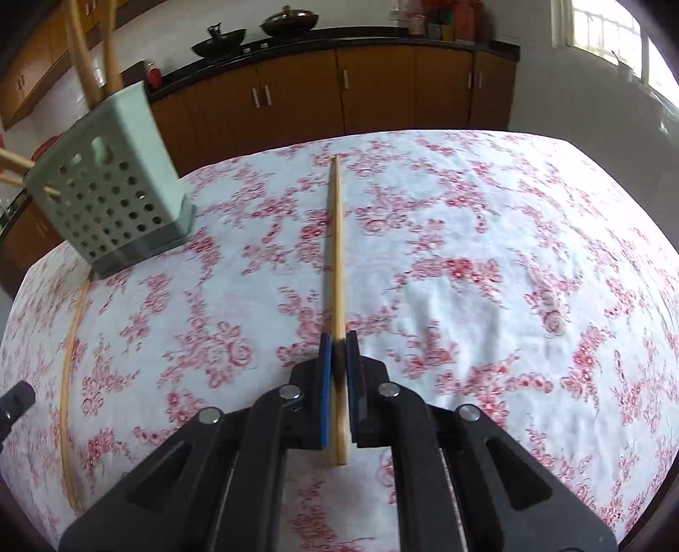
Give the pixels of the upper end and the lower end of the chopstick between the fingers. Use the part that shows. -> (x=336, y=155) and (x=341, y=465)
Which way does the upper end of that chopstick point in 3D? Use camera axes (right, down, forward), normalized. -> [-0.01, -0.78, 0.63]
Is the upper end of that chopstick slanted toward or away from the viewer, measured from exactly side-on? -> Away from the viewer
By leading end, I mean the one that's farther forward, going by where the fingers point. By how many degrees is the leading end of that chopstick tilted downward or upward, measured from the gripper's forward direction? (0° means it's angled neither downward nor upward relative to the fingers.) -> Upward by 36°
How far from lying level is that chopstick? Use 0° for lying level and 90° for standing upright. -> 0°
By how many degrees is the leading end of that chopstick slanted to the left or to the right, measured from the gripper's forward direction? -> To the left by 1°
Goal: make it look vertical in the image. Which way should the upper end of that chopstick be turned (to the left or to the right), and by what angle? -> Turn it to the right by 1°
